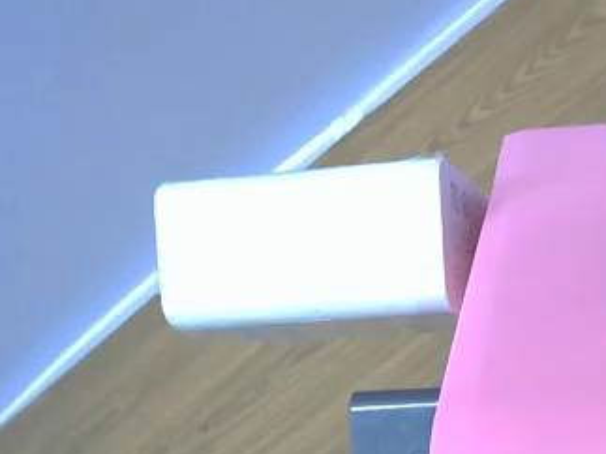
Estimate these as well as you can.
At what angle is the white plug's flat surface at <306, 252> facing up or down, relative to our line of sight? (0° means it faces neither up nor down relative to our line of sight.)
Up by 12°
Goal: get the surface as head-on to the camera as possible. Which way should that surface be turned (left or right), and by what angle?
Turn it right by 28°
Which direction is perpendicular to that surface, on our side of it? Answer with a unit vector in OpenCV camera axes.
[-0.46, -0.22, -0.86]
